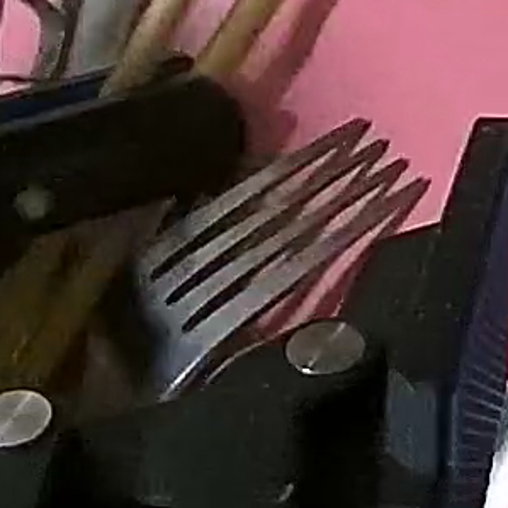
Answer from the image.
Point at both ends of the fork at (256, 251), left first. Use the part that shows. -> (119, 359) and (393, 141)
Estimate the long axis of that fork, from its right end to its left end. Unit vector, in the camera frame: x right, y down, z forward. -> [-0.68, 0.54, 0.49]
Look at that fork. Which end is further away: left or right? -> the left end
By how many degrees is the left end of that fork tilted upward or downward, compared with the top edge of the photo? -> downward by 38°
